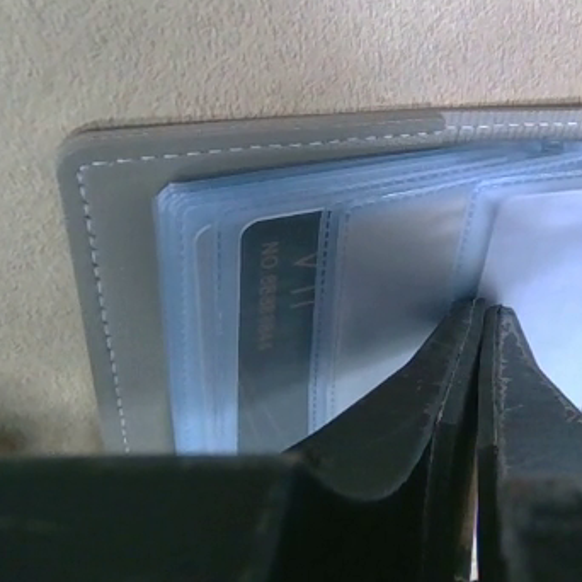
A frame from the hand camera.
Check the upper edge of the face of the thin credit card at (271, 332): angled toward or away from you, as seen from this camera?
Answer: Toward me
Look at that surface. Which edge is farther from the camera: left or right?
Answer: The right edge
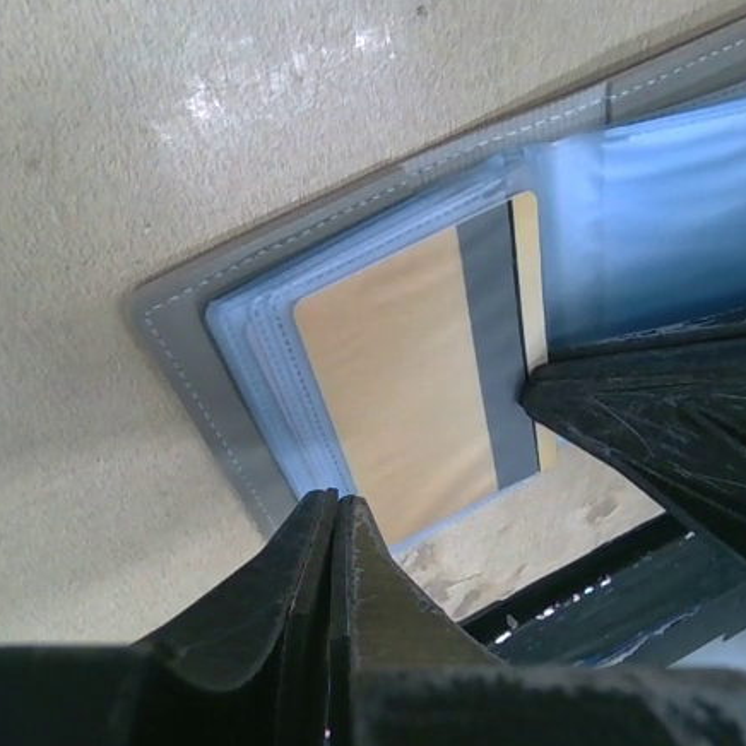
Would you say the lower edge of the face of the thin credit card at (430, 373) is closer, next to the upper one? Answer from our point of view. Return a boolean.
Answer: False
